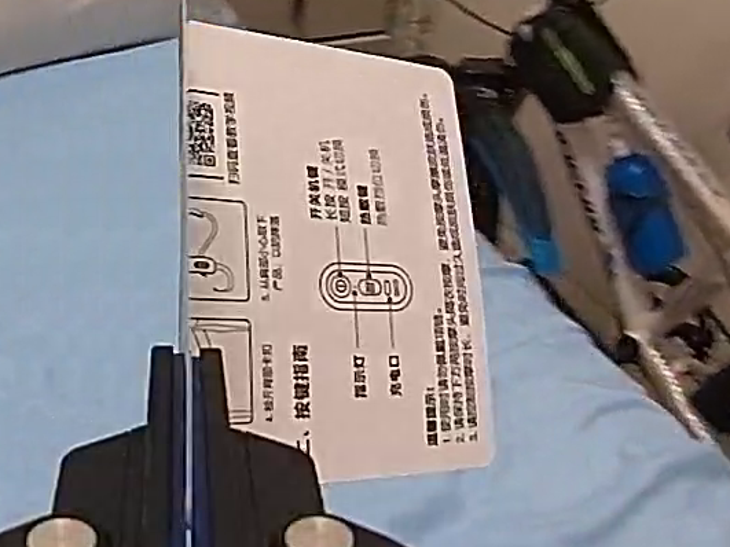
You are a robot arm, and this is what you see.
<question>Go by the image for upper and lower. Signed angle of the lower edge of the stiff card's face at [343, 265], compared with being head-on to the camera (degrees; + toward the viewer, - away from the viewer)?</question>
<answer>17</answer>
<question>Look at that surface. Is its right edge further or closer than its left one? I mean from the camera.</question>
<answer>Further</answer>
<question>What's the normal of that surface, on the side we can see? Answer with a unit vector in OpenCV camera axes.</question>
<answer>x=0.56, y=-0.24, z=-0.79</answer>
